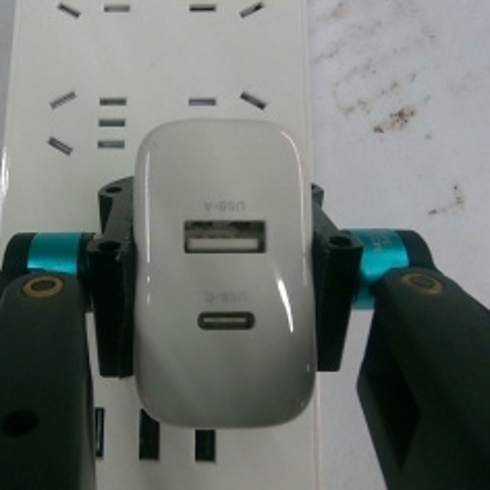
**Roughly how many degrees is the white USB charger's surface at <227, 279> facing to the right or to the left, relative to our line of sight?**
Right by 6°

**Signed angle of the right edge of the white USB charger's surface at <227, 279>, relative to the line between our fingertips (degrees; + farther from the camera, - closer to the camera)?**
-2

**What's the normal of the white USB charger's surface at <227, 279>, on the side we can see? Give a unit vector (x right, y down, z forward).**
(0.14, -0.15, -0.98)

